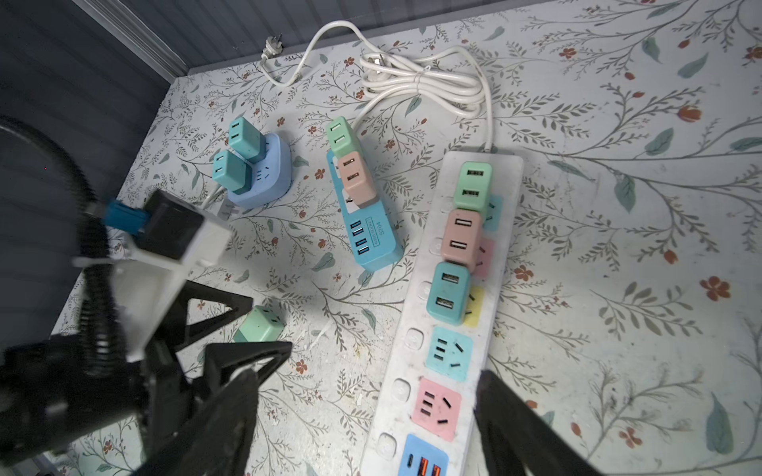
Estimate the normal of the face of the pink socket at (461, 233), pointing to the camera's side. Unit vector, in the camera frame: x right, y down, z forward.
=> [-0.32, -0.33, -0.89]
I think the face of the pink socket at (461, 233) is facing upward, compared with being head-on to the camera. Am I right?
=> Yes
